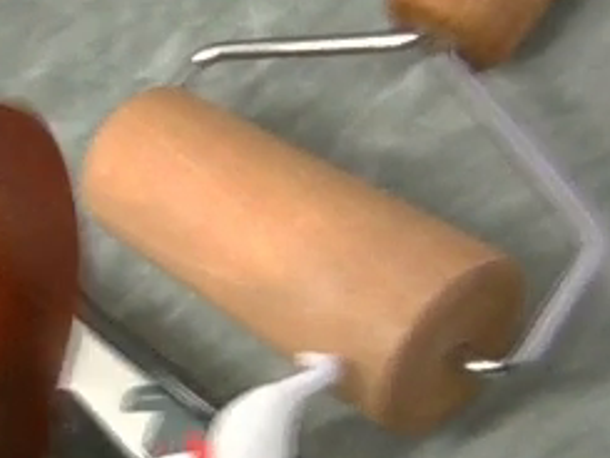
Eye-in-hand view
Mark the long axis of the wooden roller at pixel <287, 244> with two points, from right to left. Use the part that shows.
<492, 368> and <99, 131>

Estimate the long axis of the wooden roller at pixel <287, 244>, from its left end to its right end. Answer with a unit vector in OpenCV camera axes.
(0.71, 0.43, -0.55)

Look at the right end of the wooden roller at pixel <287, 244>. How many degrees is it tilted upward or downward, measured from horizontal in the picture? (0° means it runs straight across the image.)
31 degrees down

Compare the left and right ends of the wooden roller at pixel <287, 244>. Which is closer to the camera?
right

